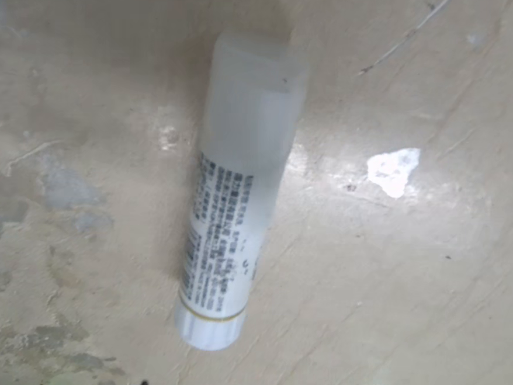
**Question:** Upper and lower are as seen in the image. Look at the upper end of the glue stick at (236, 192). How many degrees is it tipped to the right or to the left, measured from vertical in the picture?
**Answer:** 11 degrees right.

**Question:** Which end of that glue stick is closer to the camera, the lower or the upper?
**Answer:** Upper.

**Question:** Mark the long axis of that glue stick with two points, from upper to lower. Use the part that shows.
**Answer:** (267, 36) and (203, 350)

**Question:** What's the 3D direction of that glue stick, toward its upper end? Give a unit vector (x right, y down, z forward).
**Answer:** x=0.21, y=-0.84, z=-0.49

